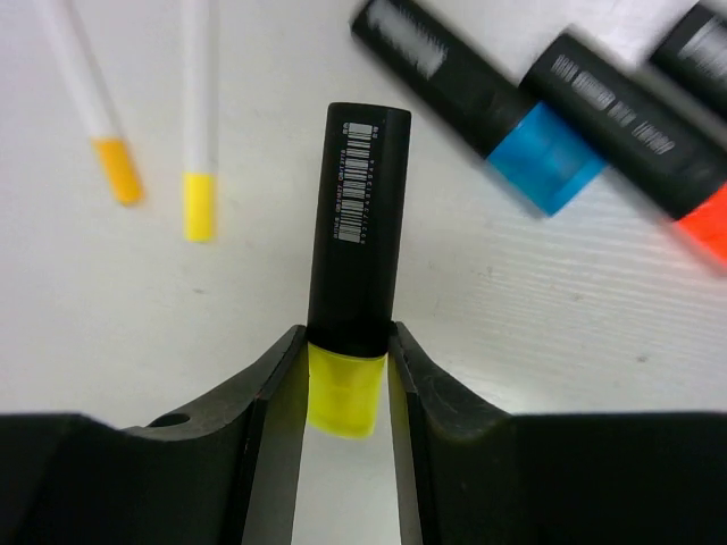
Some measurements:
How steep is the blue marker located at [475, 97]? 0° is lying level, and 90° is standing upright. 1 deg
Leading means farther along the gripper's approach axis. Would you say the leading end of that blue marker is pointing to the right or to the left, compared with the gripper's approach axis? to the left
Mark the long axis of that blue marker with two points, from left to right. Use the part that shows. [366, 0] and [579, 191]
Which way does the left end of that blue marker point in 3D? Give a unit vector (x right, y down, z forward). [-0.74, -0.67, 0.03]
